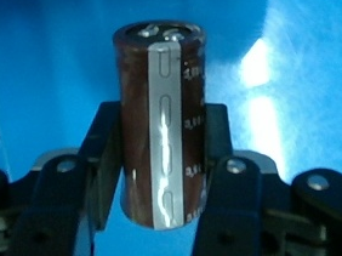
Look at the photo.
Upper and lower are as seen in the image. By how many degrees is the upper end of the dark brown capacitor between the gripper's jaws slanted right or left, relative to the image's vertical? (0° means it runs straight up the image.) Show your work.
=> Ends: upper column 159, row 21; lower column 165, row 228
Result: 2° left
